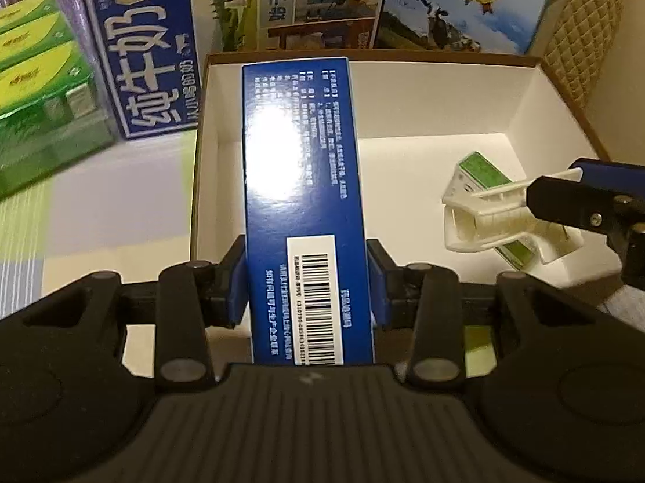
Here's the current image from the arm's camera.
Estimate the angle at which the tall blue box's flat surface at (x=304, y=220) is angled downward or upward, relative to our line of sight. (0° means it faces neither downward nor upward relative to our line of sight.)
up by 7 deg

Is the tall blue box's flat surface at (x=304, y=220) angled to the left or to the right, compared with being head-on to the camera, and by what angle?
right by 1 deg

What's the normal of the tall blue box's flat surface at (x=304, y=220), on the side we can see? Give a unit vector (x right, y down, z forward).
[0.05, -0.08, -1.00]

